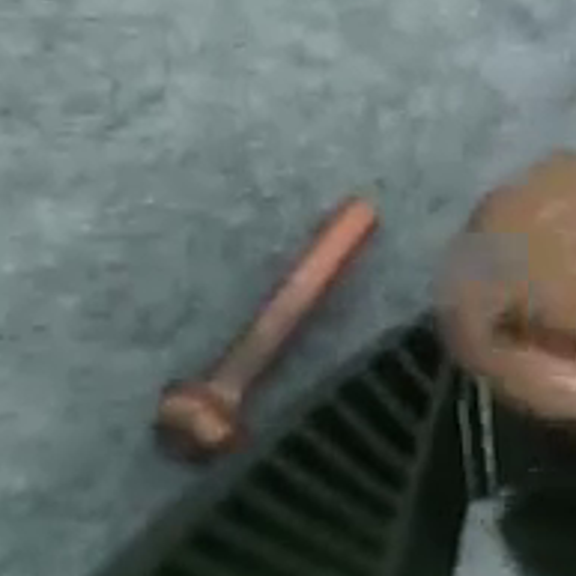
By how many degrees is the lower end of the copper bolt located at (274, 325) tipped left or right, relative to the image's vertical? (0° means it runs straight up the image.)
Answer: 38 deg left
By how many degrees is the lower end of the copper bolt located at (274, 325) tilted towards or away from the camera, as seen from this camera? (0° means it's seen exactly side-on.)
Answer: 32 deg towards
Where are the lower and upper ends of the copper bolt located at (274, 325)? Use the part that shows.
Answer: (175, 453) and (368, 205)
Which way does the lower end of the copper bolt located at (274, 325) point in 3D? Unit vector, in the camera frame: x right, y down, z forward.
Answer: [-0.51, 0.66, -0.55]
